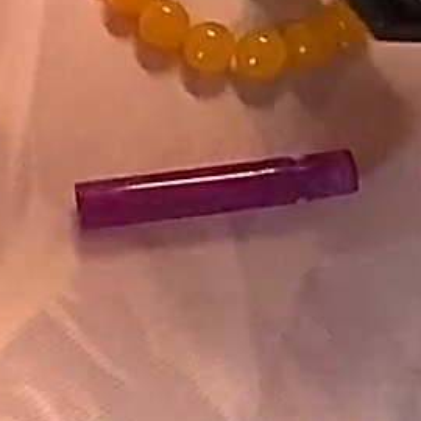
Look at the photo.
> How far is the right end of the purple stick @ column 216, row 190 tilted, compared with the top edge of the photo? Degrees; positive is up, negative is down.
8
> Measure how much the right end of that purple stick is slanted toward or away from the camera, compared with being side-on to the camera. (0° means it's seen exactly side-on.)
away from the camera by 7 degrees
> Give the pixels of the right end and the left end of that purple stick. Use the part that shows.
column 357, row 170 and column 76, row 208
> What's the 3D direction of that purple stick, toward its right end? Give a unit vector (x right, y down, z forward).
[0.98, -0.14, 0.11]
